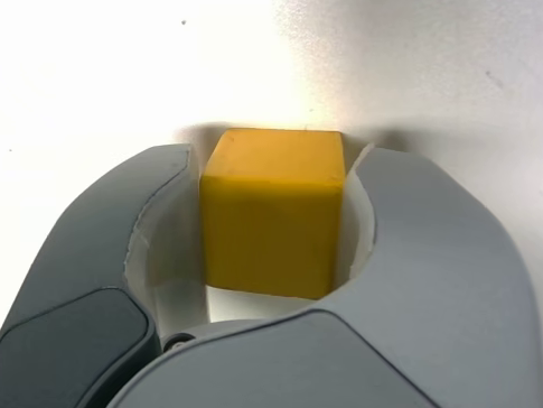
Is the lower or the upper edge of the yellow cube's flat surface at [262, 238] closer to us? Upper
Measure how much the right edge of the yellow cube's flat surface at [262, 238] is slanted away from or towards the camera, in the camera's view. Towards by 8 deg
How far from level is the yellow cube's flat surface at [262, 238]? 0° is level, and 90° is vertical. 5 deg
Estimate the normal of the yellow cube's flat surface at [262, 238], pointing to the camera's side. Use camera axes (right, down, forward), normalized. x=-0.10, y=0.41, z=-0.91
